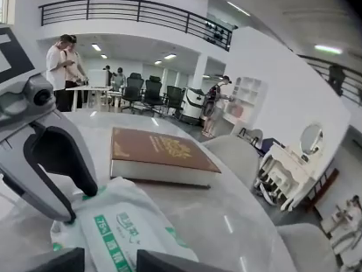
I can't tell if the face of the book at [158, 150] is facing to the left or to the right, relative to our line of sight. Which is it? to the right
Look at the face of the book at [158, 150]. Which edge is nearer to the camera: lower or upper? the lower edge
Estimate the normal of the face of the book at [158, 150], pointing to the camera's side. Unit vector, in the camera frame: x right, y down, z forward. x=0.35, y=-0.90, z=-0.28
